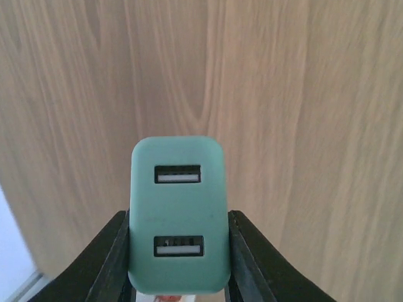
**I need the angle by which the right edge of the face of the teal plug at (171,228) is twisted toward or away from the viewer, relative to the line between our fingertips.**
0°.

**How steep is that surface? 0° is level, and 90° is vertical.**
49°.

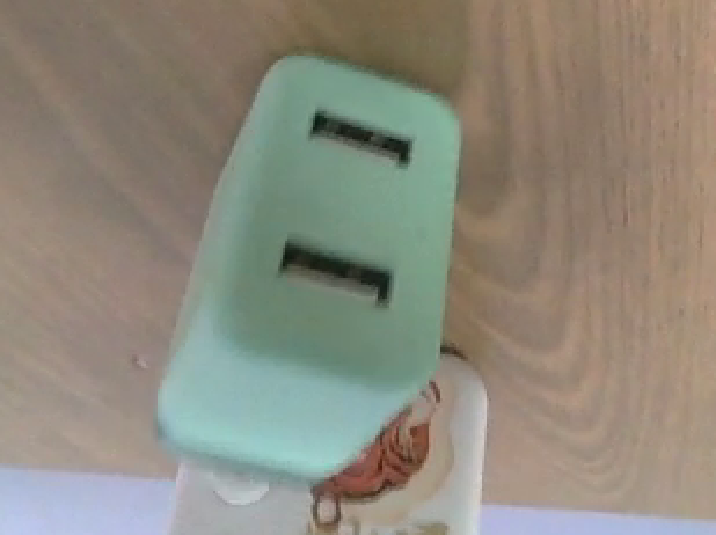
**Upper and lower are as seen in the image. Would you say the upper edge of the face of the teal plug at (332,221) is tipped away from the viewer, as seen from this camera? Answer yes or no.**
Yes.

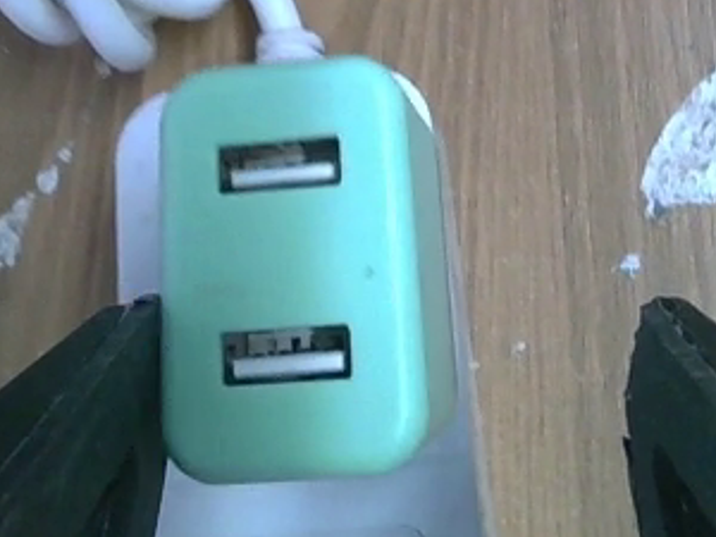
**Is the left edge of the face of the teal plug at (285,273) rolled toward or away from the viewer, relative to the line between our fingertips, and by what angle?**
7° away.

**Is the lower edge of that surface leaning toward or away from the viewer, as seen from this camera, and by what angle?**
4° toward.

